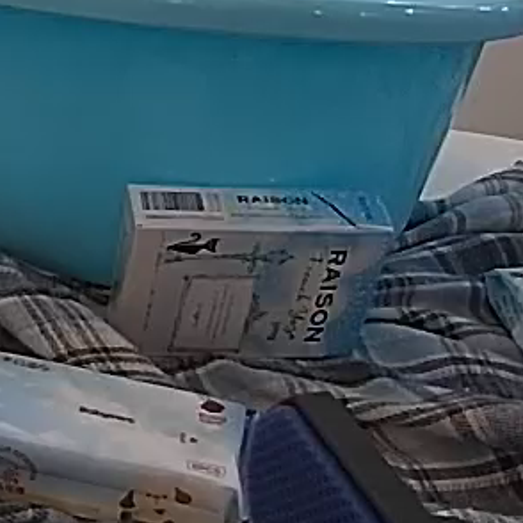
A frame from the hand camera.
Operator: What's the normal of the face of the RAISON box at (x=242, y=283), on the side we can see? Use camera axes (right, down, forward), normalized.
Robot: [0.21, 0.61, -0.76]
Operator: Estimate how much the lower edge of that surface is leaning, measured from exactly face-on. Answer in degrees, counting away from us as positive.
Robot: 40
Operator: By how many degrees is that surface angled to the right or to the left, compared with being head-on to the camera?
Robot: 15 degrees to the right
